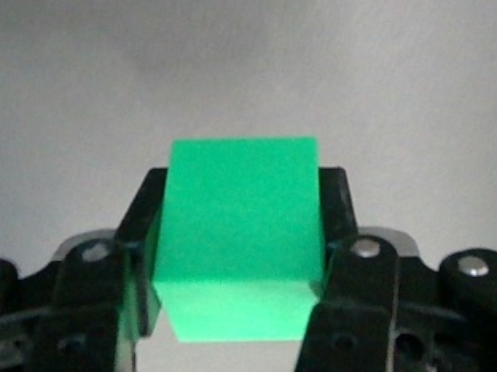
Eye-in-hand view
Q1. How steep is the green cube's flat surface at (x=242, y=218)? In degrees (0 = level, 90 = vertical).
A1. 89 degrees

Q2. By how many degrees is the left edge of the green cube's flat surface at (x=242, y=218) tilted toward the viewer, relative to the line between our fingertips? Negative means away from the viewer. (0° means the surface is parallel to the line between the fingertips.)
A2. 3

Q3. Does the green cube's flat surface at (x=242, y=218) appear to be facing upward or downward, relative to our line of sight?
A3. up

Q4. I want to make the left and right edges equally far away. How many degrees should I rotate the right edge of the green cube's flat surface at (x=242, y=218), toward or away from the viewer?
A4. turn it away from the viewer by 1 degree

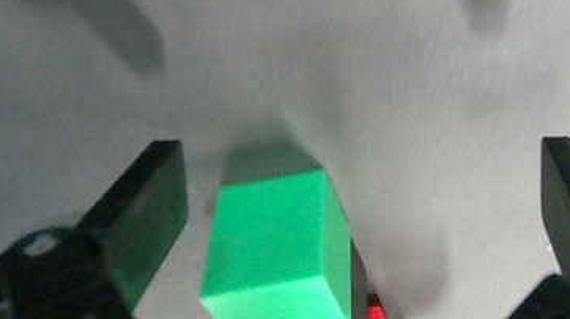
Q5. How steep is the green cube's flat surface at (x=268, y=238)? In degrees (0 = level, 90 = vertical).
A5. 89 degrees

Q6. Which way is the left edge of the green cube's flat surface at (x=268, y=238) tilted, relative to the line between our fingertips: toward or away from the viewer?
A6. away

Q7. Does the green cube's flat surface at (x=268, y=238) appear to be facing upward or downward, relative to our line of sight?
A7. up

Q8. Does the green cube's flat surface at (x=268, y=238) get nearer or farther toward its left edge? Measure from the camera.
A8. farther

